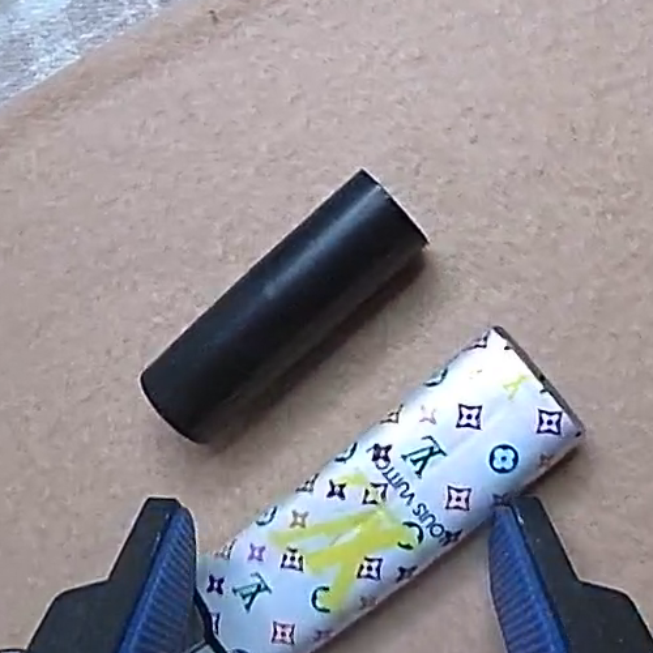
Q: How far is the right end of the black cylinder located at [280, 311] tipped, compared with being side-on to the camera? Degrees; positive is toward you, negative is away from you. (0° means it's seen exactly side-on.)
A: 8
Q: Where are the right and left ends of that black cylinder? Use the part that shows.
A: [398, 204] and [163, 418]
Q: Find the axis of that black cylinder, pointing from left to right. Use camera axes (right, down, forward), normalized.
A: (0.74, -0.66, -0.10)
